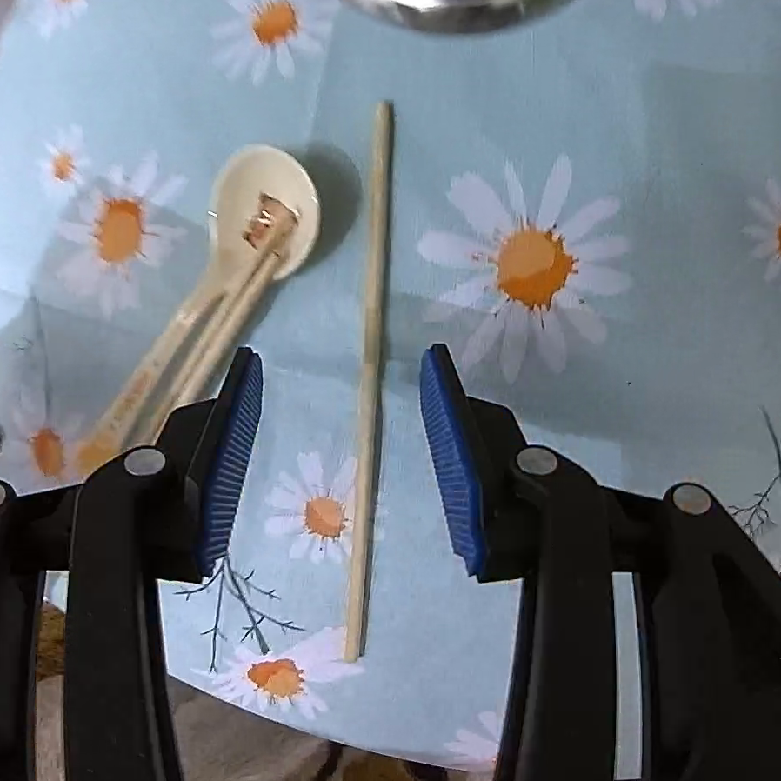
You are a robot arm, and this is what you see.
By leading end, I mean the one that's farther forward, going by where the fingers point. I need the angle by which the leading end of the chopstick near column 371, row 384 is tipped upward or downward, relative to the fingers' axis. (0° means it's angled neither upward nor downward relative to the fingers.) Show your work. Ends: upper column 381, row 101; lower column 352, row 661
Axis, lower to upper (right, down, forward): (0.05, -0.99, -0.11)
Fingers: (-0.09, -0.53, 0.84)
Result: 65° upward
